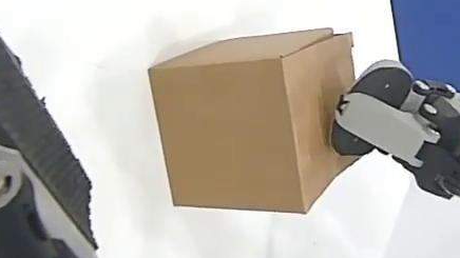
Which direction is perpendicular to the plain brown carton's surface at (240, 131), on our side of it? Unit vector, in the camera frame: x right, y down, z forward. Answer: [-0.48, 0.33, -0.81]
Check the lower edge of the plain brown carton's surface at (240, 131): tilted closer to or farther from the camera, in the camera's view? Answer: Farther
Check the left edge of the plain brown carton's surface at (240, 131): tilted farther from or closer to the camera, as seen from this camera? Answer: Farther
